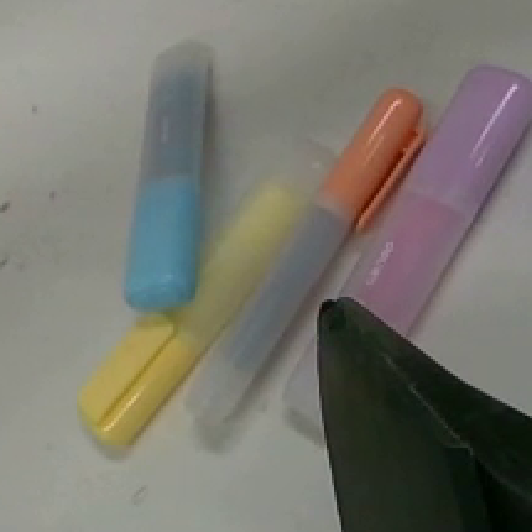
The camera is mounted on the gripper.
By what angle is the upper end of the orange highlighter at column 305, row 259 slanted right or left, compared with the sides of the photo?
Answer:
35° right
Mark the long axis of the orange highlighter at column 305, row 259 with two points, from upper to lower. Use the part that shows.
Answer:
column 417, row 97 and column 194, row 420
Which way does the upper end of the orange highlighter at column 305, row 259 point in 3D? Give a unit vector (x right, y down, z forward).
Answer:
[0.57, -0.82, -0.02]
